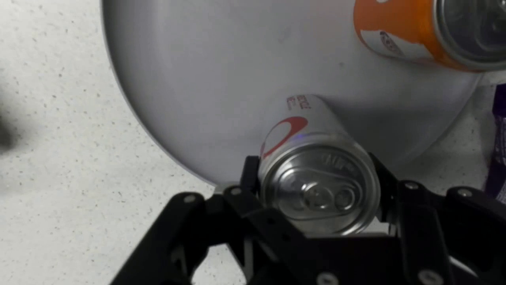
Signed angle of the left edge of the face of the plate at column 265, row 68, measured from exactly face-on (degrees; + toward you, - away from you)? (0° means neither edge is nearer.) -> -2
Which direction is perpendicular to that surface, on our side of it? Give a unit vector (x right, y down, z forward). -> (-0.08, 0.35, -0.93)
